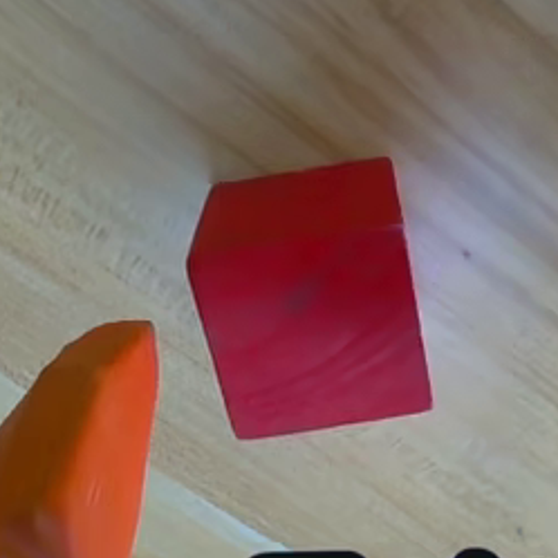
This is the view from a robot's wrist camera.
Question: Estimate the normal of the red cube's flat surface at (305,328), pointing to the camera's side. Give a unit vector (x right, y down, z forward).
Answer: [-0.05, 0.42, -0.91]

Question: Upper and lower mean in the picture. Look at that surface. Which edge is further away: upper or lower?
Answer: Lower

